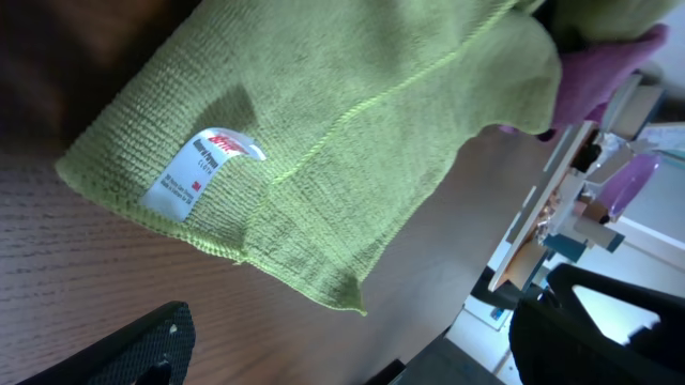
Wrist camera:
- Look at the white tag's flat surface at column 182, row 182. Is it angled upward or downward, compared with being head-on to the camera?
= down
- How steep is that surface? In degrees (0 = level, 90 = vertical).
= 7 degrees
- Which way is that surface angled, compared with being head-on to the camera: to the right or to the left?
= right
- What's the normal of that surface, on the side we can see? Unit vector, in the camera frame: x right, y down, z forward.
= (0.75, 0.51, -0.43)
